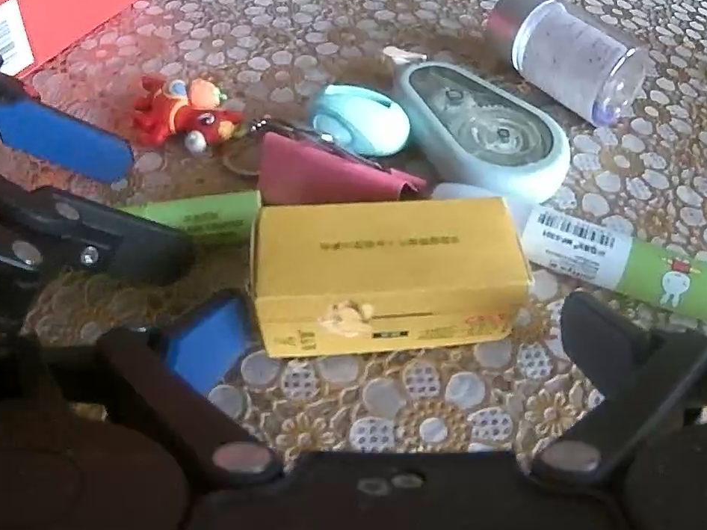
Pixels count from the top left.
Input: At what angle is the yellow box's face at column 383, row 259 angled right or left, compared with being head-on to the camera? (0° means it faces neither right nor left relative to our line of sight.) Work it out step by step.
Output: Normal (right, down, forward): x=0.03, y=-0.54, z=-0.84
Result: Right by 5°
